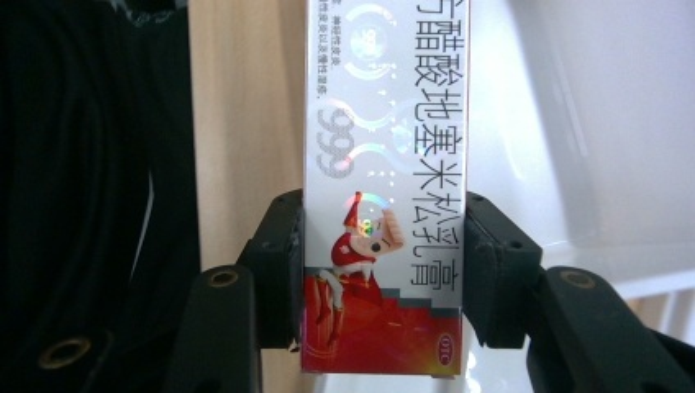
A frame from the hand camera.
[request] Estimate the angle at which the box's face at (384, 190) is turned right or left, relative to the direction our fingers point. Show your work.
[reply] Normal (right, down, forward): (-0.05, -0.02, -1.00)
Fingers: (-0.01, -0.31, 0.95)
Result: 3 degrees left.
